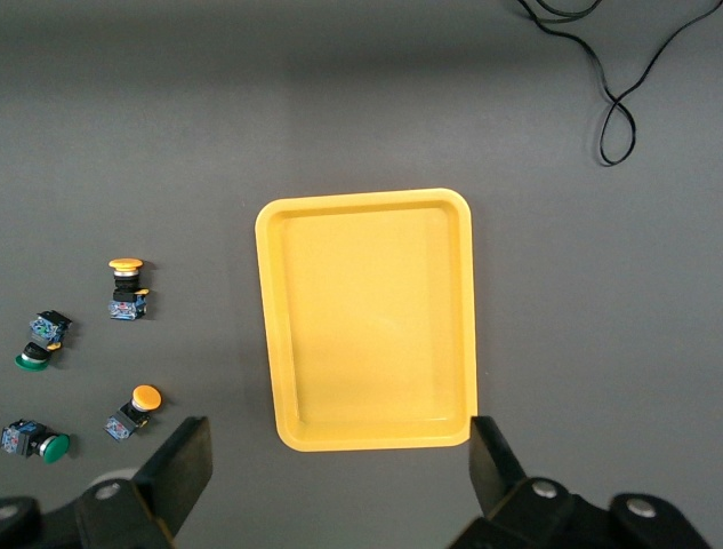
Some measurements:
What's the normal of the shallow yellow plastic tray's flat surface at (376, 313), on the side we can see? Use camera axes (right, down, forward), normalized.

x=-0.06, y=0.15, z=-0.99

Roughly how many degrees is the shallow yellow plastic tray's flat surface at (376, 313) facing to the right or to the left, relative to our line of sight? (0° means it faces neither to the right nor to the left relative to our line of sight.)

to the left by 2 degrees

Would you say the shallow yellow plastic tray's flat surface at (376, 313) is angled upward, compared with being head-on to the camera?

no

